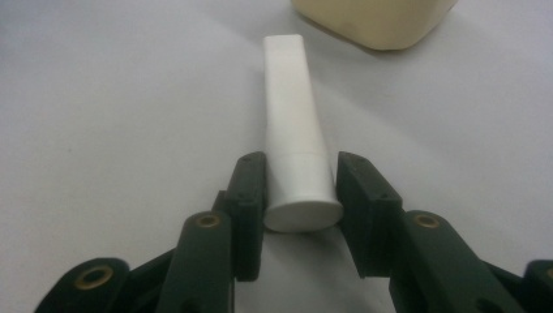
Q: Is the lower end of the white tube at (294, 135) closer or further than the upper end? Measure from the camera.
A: Closer
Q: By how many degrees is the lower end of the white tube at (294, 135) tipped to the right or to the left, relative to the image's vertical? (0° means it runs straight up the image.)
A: 8° right
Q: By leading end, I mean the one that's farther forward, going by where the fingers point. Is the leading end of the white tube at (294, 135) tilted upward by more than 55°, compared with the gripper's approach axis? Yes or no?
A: No
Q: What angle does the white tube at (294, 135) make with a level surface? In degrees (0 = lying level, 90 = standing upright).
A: 2°
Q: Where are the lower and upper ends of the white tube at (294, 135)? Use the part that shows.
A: (307, 231) and (280, 35)
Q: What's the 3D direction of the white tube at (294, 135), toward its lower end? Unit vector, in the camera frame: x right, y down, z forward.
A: (0.07, 0.83, -0.55)
